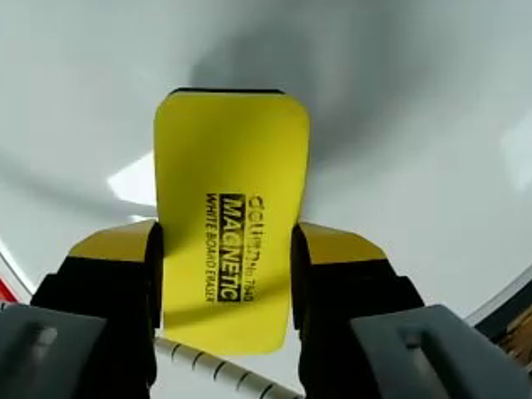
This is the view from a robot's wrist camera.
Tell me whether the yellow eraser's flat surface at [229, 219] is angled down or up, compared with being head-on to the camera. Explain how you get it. Normal (right, down, forward): [0.08, 0.36, -0.93]
Result: down
